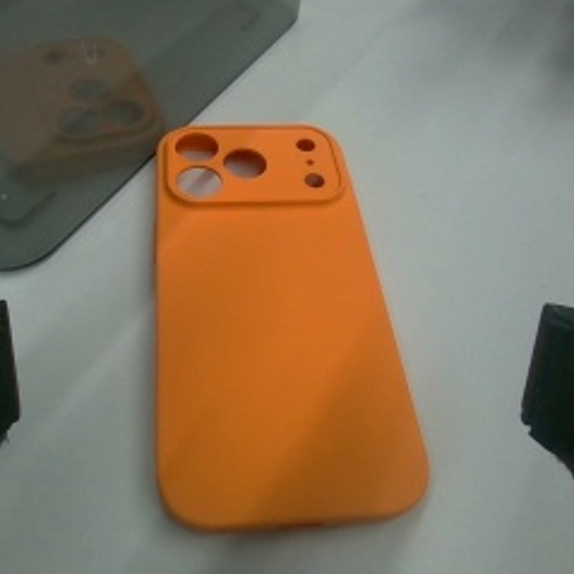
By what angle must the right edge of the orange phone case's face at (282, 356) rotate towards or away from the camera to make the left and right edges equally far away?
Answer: turn it 9 deg towards the camera
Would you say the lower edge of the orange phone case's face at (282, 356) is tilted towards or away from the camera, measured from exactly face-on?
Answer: towards the camera
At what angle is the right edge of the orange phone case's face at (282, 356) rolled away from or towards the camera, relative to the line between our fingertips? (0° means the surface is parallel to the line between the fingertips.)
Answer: 3 deg away from the camera
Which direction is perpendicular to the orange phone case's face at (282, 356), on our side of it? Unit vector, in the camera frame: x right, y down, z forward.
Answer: (0.15, -0.53, -0.83)
